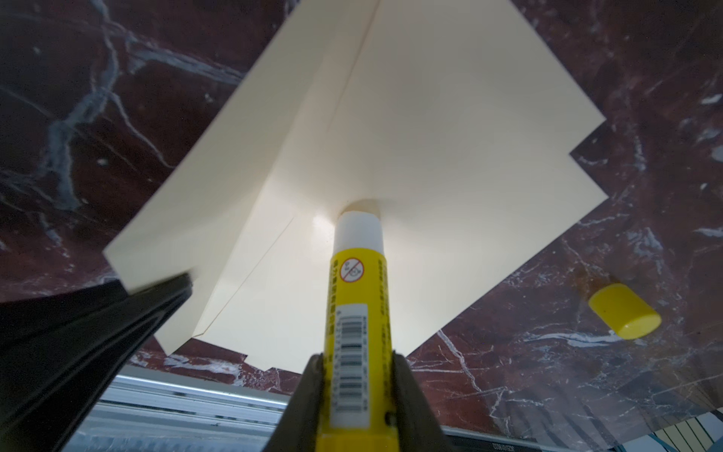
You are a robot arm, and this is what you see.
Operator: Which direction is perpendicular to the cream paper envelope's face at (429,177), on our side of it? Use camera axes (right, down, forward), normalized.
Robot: x=0.10, y=0.58, z=-0.81
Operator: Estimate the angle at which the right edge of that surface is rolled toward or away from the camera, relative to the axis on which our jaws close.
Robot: Away from the camera by 5°
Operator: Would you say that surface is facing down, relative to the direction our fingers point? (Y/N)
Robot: Y
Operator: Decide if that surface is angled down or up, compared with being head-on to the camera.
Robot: Down
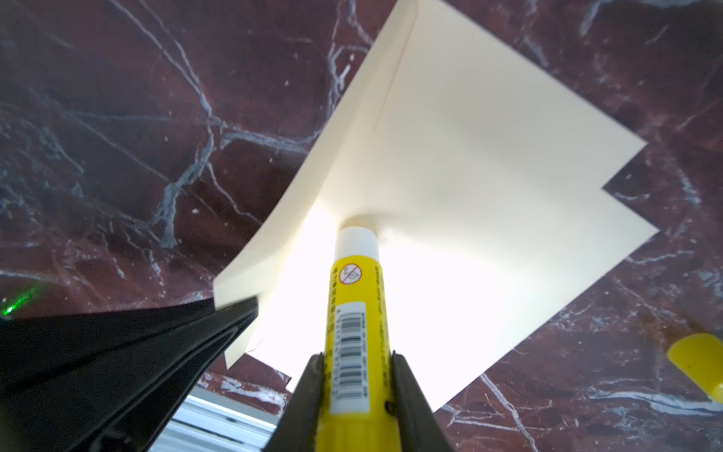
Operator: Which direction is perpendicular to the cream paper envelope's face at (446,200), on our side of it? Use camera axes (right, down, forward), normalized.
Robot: x=-0.04, y=0.46, z=-0.89
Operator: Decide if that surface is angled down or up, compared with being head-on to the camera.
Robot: Down
